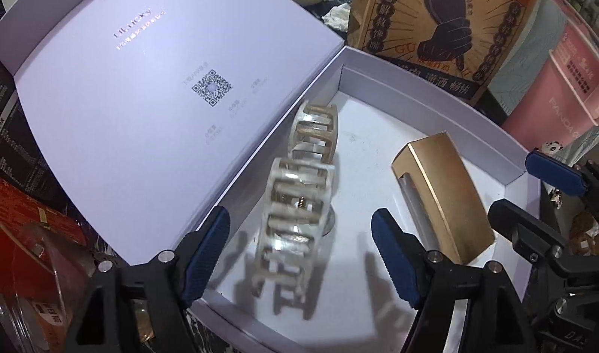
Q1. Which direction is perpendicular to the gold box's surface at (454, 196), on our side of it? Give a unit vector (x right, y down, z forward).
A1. [0.00, -0.37, -0.93]

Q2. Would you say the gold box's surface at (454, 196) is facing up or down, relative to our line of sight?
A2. Up.

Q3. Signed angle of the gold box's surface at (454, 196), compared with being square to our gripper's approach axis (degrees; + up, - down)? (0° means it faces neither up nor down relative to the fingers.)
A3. 44

